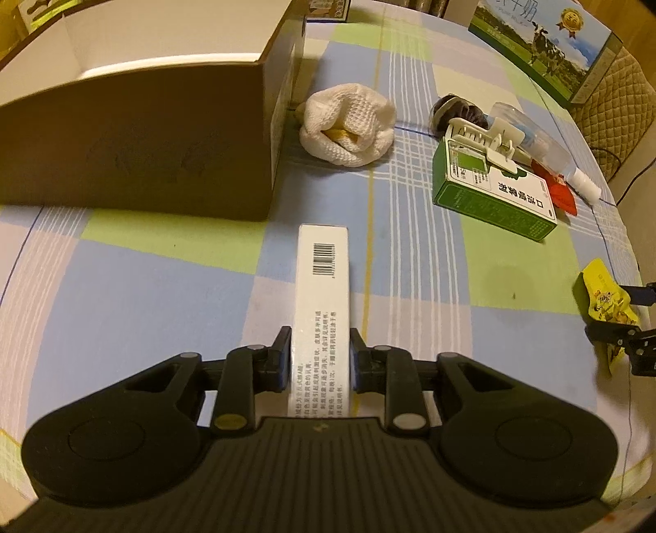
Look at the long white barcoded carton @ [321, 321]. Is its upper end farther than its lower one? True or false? True.
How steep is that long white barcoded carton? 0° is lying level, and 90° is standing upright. 0°.
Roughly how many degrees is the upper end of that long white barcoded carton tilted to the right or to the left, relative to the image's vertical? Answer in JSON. {"direction": "right", "degrees": 2}
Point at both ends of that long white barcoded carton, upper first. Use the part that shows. [324, 224] and [318, 417]
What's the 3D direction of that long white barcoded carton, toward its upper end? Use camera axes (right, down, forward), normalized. x=0.02, y=-0.91, z=0.41
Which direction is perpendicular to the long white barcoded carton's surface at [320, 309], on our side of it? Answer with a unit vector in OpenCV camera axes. x=0.06, y=-0.41, z=-0.91
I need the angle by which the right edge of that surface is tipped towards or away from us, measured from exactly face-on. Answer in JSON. {"direction": "away", "degrees": 2}
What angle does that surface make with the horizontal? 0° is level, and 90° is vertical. 4°.
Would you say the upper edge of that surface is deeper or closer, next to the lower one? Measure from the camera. Deeper.
